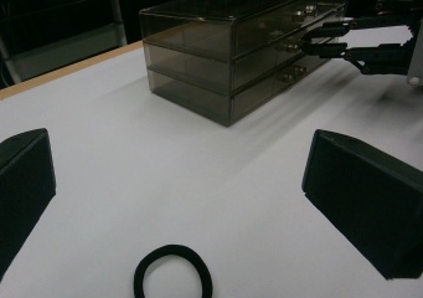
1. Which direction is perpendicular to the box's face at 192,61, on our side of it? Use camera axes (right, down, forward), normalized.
x=-0.66, y=0.45, z=-0.60
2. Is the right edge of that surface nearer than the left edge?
yes
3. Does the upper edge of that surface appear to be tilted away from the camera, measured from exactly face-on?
no
